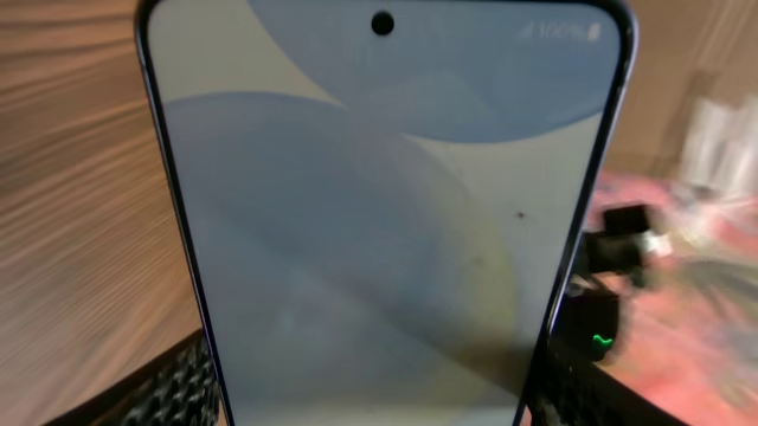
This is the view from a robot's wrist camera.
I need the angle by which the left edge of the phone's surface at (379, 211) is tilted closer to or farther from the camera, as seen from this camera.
1° farther

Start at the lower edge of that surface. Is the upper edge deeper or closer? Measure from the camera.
closer

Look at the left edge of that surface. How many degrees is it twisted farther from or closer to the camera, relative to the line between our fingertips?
1° farther

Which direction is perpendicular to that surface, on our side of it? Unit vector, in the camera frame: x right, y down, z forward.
(-0.02, 0.42, -0.91)

